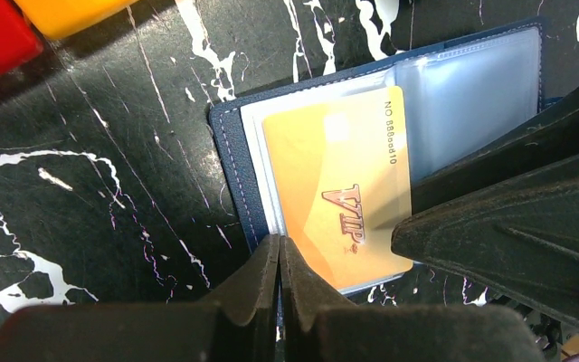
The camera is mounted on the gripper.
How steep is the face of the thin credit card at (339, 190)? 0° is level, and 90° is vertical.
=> 16 degrees.
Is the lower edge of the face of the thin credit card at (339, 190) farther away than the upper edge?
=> Yes.
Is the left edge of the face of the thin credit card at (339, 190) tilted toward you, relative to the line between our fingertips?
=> Yes.
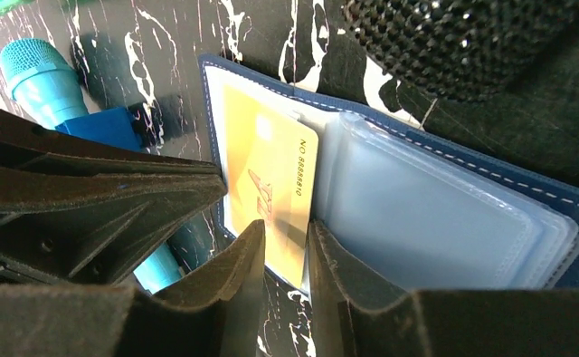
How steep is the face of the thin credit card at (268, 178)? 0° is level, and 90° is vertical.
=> 5 degrees.
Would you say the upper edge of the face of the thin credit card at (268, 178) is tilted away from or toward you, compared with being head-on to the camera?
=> Toward me.
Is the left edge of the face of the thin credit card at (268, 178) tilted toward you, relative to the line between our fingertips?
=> No.
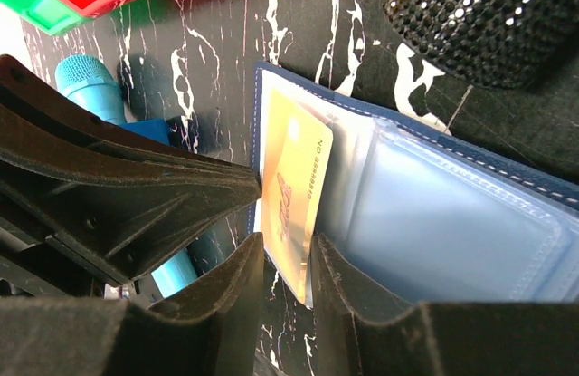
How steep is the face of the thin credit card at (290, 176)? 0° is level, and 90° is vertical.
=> 22 degrees.
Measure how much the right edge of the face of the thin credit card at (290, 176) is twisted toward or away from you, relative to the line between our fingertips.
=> 68 degrees toward me.
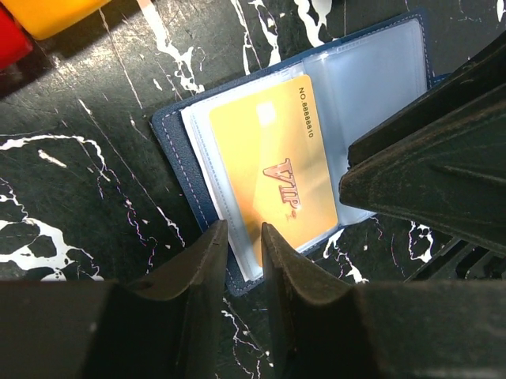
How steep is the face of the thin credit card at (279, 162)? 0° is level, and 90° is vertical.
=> 3 degrees.
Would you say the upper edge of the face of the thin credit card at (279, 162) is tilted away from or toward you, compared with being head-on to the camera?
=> Toward me.
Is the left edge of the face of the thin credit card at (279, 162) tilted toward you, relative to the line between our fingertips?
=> Yes.
